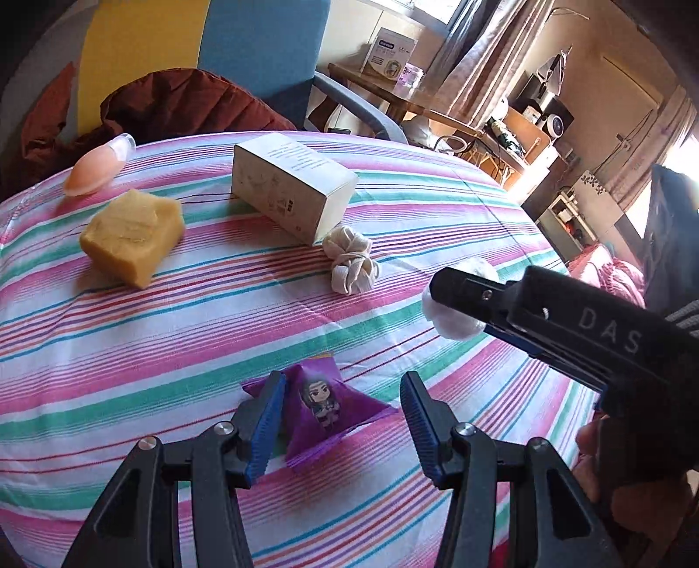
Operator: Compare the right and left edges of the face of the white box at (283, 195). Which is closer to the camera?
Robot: right
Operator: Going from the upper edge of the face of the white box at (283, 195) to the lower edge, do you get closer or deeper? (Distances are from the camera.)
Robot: deeper
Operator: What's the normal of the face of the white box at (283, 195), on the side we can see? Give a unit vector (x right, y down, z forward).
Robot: x=-0.49, y=0.57, z=-0.66
